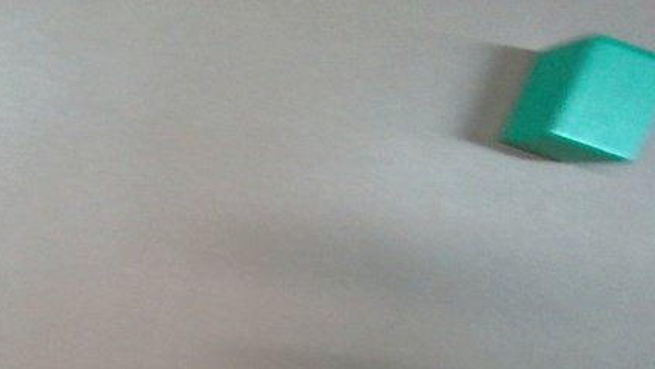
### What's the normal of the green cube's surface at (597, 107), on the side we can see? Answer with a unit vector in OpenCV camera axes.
(0.25, 0.06, -0.97)

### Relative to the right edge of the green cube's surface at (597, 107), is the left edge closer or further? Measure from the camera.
Closer

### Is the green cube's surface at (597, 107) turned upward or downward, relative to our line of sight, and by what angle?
Downward by 1°

